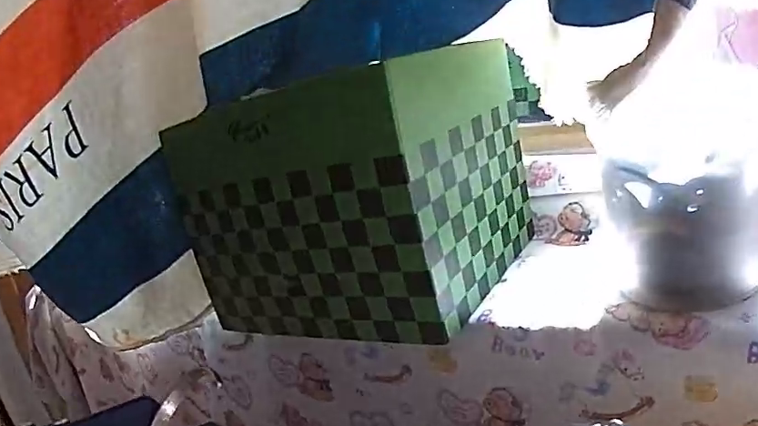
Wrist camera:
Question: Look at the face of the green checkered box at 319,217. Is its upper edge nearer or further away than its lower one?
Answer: nearer

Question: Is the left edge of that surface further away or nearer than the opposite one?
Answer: further away

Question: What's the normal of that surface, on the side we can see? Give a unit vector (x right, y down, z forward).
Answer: x=-0.53, y=0.36, z=-0.77

